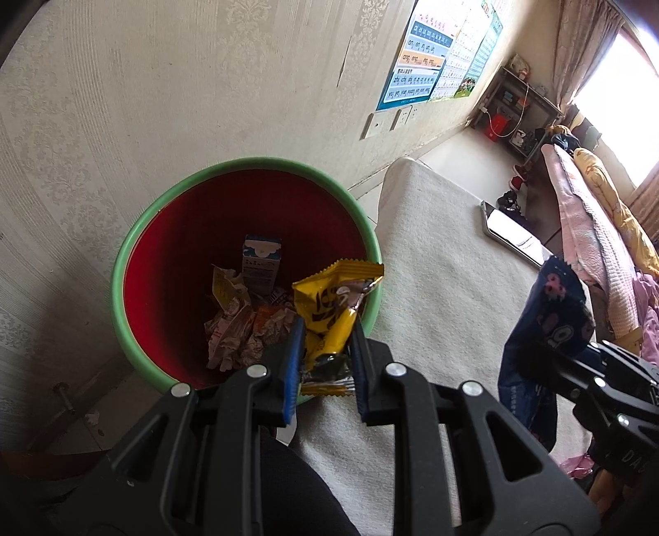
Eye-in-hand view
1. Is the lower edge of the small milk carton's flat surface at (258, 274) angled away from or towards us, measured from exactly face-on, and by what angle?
away by 57 degrees
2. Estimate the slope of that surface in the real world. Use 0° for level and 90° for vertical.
83 degrees
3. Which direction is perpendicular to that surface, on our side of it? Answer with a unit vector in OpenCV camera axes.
x=0.07, y=0.82, z=-0.57
